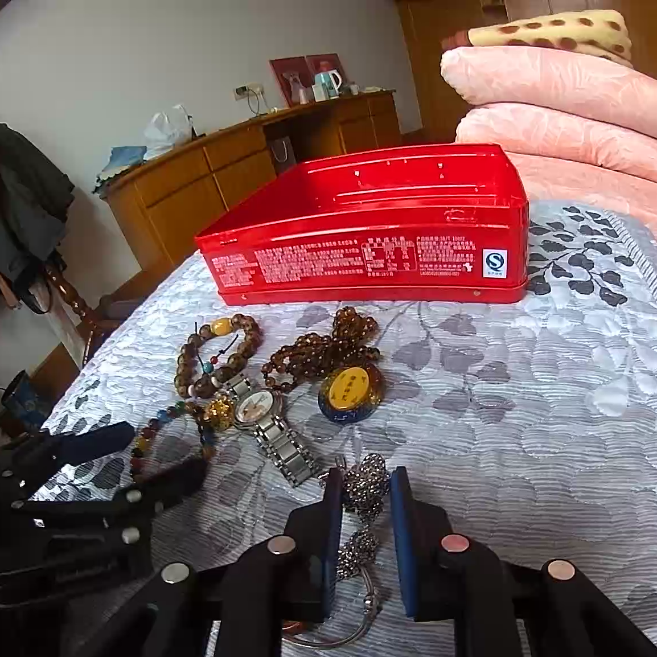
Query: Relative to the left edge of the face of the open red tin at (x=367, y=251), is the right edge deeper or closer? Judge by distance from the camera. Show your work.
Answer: Normal (right, down, forward): (-0.32, 0.63, -0.70)
Result: Closer
